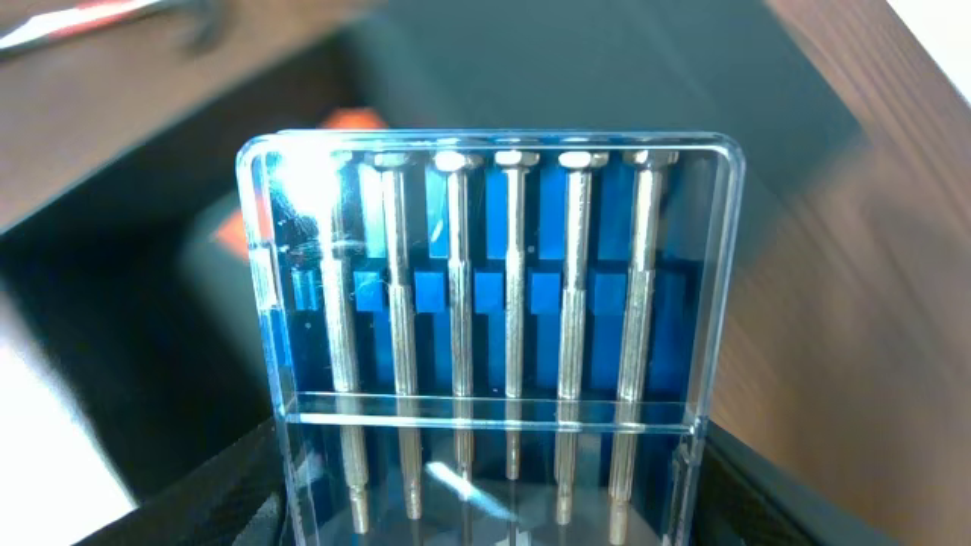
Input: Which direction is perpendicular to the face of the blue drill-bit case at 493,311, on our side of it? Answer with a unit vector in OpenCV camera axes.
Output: [-0.04, 0.26, -0.97]
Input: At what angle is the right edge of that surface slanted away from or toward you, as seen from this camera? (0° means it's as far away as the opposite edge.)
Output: toward me by 1°
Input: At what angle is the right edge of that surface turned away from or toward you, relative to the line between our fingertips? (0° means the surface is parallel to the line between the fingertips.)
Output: toward me by 2°
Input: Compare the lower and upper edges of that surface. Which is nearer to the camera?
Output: the upper edge
